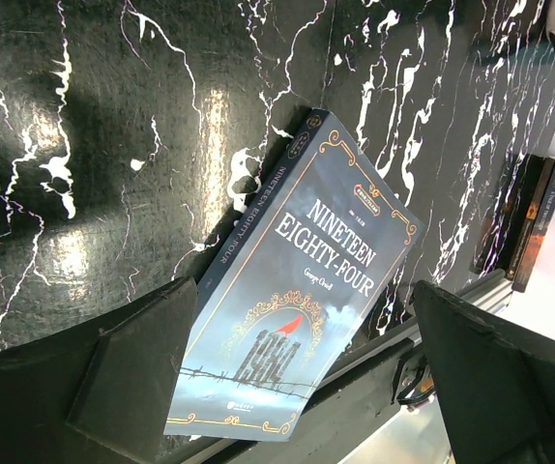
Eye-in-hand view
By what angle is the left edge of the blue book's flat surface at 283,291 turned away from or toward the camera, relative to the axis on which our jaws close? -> toward by 41°
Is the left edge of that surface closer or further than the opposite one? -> closer
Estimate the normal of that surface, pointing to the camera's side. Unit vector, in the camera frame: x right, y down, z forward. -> x=0.59, y=0.32, z=-0.74
